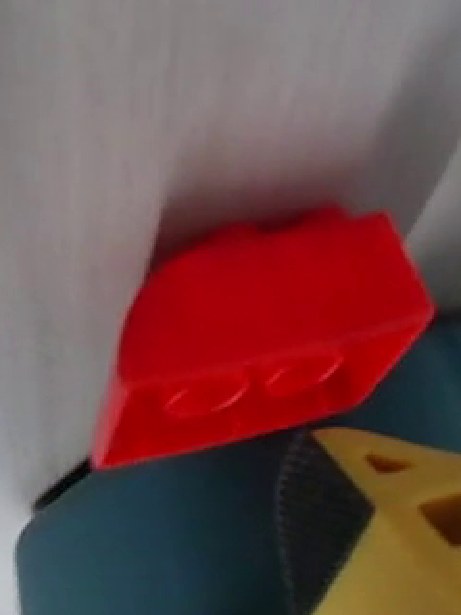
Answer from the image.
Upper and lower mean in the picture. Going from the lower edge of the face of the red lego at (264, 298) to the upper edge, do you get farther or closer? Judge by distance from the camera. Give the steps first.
Normal (right, down, forward): [0.22, -0.49, -0.84]
Result: Farther

